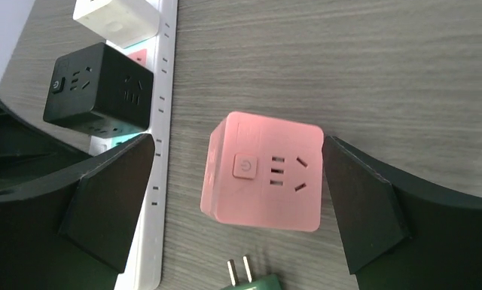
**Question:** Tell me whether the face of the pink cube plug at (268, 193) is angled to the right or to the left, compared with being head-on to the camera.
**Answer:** To the right

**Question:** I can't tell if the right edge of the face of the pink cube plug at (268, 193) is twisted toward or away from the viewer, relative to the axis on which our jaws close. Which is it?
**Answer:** Away from the viewer

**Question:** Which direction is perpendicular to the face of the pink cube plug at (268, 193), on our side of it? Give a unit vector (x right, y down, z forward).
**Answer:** x=0.21, y=-0.12, z=-0.97

